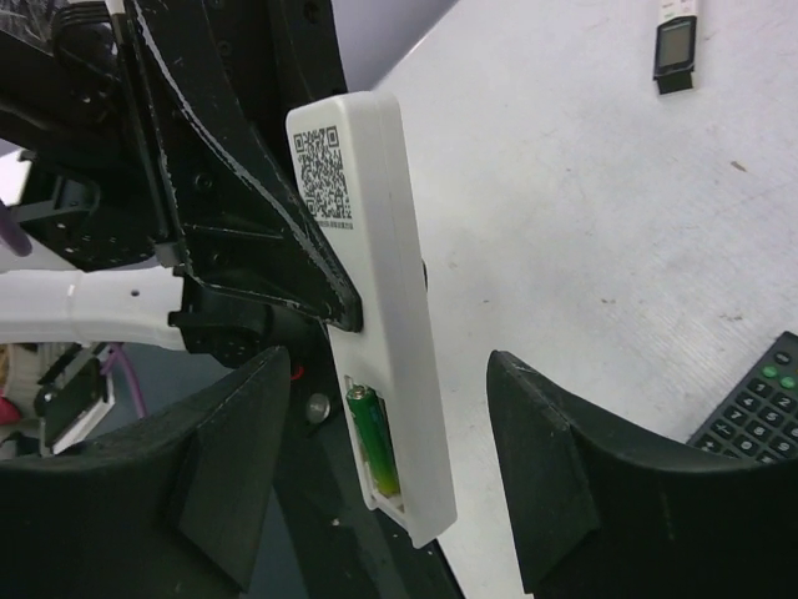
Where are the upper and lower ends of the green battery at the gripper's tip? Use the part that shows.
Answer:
359,384 and 391,496
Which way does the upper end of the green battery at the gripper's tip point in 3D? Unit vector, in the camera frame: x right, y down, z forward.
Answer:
[-0.22, -0.91, -0.35]
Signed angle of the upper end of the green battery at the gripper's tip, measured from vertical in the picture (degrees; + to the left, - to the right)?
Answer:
16
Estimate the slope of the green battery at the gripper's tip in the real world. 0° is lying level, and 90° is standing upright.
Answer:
43 degrees.
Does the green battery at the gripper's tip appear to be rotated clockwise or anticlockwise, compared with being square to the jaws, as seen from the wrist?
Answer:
Anticlockwise.
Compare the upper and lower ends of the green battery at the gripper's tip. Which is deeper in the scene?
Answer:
Lower.
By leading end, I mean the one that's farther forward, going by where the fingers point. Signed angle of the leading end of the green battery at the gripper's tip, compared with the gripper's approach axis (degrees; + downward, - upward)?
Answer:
-61
